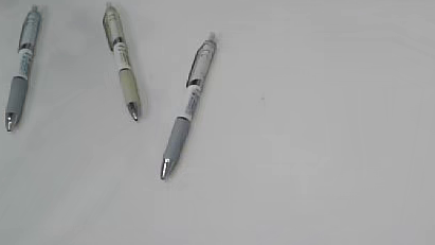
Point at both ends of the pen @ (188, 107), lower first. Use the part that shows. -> (164, 180) and (212, 33)
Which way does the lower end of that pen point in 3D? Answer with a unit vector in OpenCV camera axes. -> x=-0.25, y=0.84, z=-0.48
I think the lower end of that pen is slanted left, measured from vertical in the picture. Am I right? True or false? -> true
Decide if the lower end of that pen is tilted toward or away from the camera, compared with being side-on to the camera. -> toward
